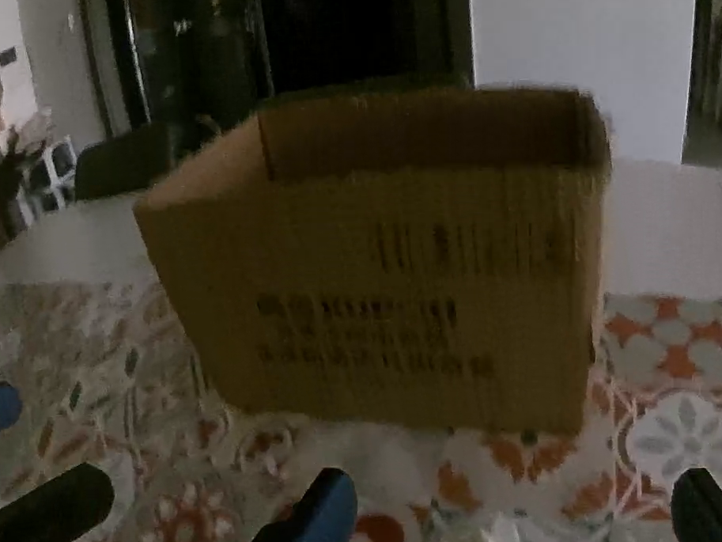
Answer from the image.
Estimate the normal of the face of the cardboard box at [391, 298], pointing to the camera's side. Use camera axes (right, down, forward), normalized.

x=-0.31, y=0.57, z=-0.76

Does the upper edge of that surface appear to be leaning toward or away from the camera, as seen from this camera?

toward the camera

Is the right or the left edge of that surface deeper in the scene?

the left edge

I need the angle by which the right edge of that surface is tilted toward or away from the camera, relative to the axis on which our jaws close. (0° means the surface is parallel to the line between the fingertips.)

4 degrees toward the camera

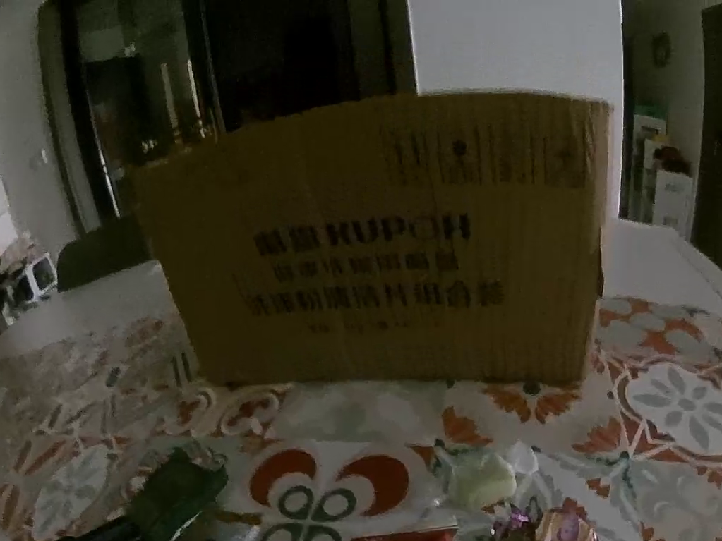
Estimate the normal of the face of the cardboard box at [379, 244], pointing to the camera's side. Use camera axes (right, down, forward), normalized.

x=-0.24, y=0.39, z=-0.89

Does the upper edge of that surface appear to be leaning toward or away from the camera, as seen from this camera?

toward the camera

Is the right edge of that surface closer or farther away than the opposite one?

closer

